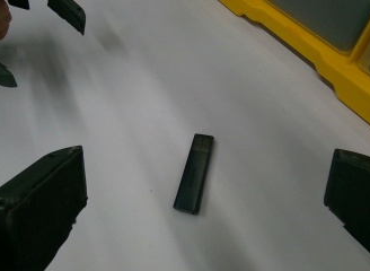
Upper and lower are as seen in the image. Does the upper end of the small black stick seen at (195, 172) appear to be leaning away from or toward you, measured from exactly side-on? away
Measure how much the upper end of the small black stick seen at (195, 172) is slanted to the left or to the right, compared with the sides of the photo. right by 15 deg
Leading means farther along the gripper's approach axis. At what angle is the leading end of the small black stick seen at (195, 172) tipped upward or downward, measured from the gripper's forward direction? up by 42 deg
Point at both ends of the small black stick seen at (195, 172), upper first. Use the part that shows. (205, 134) and (184, 211)
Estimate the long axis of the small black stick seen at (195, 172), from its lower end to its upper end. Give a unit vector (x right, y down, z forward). (0.26, -0.84, 0.48)
